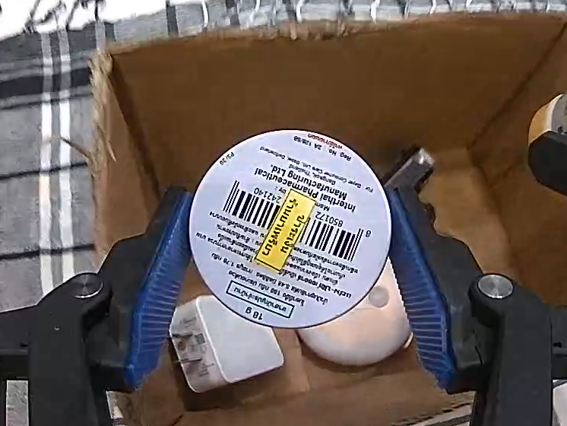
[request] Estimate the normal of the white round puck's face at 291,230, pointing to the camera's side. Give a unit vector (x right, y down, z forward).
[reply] x=-0.04, y=-0.06, z=-1.00
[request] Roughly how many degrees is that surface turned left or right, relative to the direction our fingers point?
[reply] 3° left
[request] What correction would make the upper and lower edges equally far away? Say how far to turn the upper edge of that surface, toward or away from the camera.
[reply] Turn it 2° toward the camera
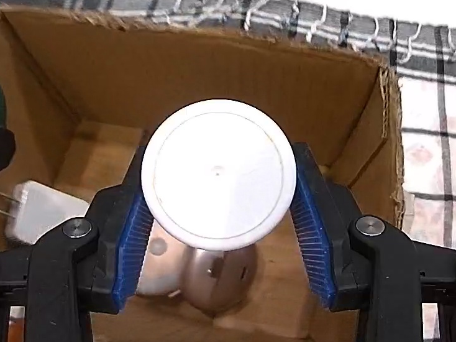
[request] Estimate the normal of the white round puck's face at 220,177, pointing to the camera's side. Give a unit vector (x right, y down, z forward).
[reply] x=-0.08, y=-0.22, z=-0.97
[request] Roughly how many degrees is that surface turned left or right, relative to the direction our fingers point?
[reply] 8° left
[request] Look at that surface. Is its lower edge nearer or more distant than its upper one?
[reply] Nearer
